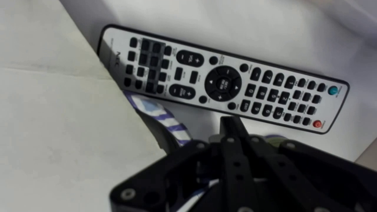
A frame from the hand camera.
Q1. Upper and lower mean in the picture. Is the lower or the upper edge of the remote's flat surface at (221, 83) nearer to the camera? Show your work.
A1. Normal (right, down, forward): (0.05, 0.31, -0.95)
Result: The upper edge.

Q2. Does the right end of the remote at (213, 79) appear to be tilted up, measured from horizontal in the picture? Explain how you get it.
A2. Ends: right (339, 114); left (97, 48)
Result: No.

